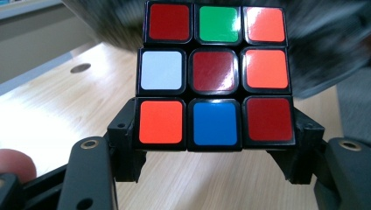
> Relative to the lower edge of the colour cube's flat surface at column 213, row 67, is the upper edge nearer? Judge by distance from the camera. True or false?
False.
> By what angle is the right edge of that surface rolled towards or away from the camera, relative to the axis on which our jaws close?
0°.
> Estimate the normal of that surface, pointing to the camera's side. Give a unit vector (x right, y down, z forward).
[-0.01, -0.18, -0.98]
